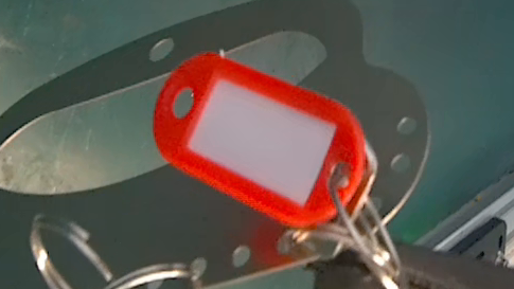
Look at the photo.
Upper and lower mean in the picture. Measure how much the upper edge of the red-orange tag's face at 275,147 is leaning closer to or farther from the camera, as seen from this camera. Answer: 3 degrees farther
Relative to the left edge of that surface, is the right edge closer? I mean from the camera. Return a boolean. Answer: true
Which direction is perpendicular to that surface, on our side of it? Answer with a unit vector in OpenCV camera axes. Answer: (-0.33, -0.06, -0.94)
